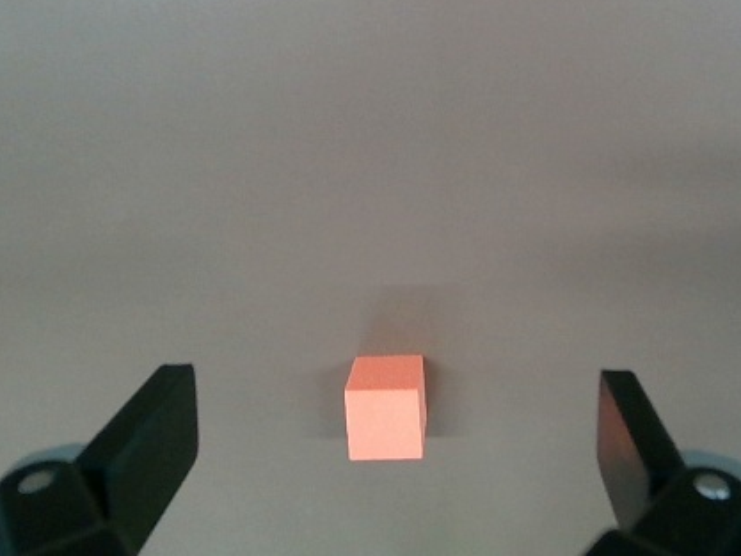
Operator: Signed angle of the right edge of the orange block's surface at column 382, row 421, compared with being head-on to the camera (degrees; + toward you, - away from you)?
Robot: 6
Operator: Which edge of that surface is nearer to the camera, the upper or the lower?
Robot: the upper edge
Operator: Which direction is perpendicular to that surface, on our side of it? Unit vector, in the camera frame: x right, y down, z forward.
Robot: x=-0.11, y=0.34, z=-0.94
